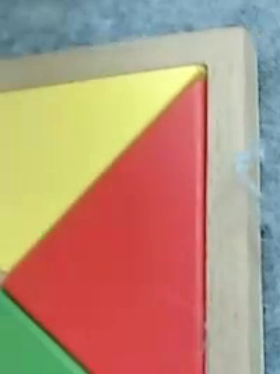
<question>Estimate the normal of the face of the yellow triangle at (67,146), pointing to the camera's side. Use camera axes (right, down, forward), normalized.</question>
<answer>x=-0.47, y=-0.39, z=-0.79</answer>
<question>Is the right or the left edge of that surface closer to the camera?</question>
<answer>Right</answer>
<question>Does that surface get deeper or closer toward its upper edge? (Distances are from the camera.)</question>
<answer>Deeper</answer>
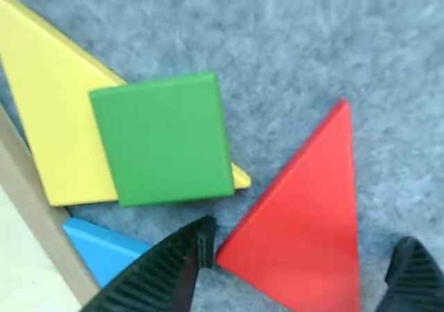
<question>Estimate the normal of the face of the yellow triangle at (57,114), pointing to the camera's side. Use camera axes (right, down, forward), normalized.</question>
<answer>x=-0.07, y=0.31, z=-0.95</answer>
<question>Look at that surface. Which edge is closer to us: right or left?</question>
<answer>Right</answer>
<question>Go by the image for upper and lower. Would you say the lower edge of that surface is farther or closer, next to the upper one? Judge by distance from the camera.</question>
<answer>Farther</answer>
